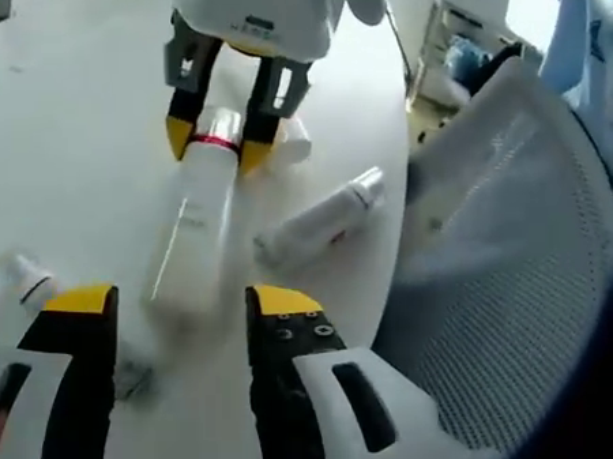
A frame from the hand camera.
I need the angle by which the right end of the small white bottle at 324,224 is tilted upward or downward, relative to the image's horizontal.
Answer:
36 degrees up.
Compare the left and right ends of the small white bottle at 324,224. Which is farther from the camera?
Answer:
Right.
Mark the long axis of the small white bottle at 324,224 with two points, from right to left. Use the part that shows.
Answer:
384,175 and 260,266
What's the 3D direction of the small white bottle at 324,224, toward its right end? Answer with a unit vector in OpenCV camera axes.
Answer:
x=0.72, y=-0.48, z=0.50
